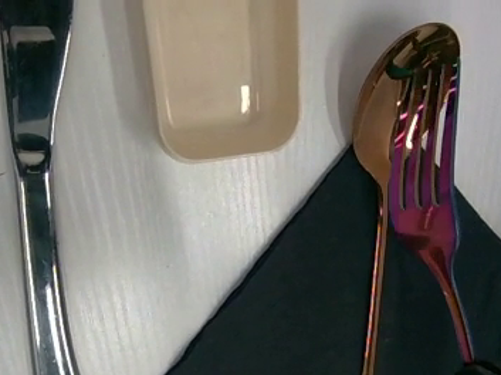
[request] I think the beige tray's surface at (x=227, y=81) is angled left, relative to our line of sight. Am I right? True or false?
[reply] False.
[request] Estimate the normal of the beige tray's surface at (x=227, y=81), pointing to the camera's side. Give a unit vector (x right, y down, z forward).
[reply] (0.33, 0.15, -0.93)
